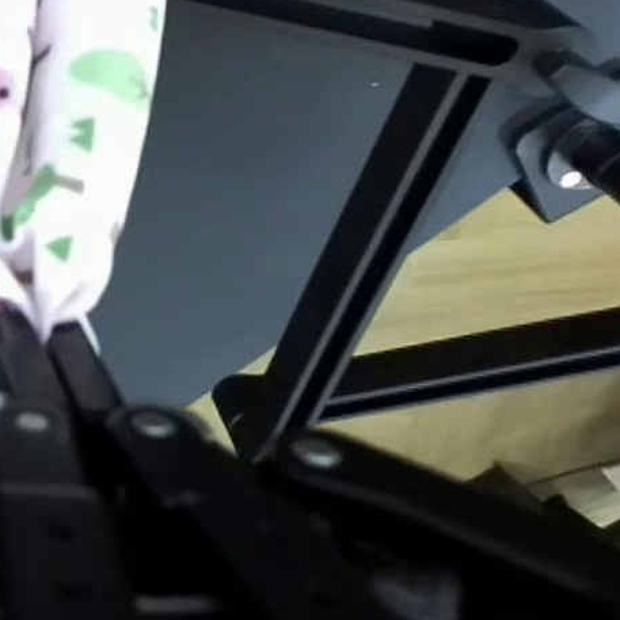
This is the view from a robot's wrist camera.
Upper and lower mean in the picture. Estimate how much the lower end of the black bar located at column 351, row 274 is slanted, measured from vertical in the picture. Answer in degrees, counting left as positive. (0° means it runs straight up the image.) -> 25
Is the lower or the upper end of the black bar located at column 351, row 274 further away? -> lower
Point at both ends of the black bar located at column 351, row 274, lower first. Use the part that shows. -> column 261, row 464 and column 449, row 68
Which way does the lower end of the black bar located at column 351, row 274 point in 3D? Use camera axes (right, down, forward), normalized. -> [-0.33, 0.80, 0.50]
